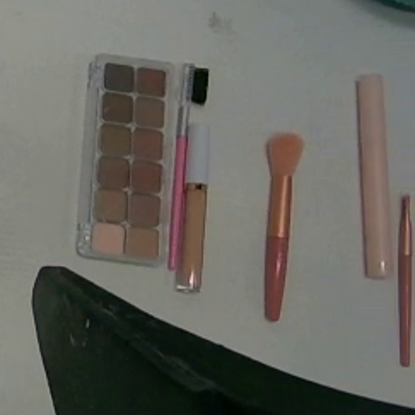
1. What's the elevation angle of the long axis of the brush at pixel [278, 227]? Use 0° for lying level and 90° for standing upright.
0°
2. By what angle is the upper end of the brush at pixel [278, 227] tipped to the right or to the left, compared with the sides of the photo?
4° to the right
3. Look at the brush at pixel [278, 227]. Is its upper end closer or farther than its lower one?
farther
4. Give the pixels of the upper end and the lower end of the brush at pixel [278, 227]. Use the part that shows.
[284, 133] and [272, 321]
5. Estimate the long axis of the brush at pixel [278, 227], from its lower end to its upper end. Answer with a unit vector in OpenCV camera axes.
[0.08, -0.96, 0.26]
